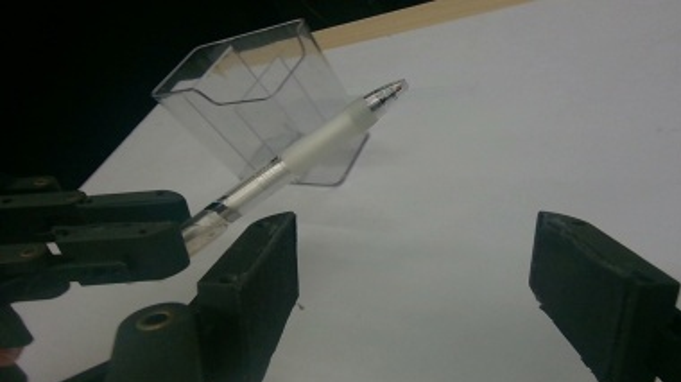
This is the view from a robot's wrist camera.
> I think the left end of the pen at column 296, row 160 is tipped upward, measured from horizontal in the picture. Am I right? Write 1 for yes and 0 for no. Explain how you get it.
Ends: left column 180, row 243; right column 406, row 82
Result: 0
